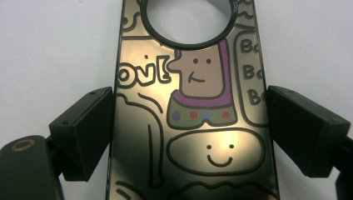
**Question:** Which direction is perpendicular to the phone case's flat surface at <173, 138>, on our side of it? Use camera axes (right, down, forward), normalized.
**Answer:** (0.02, -0.26, -0.96)

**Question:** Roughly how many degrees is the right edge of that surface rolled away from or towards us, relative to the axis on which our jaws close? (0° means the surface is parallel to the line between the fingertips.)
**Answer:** 0°

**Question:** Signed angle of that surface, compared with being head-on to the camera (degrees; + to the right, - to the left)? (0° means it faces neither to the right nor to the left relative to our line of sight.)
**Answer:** 0

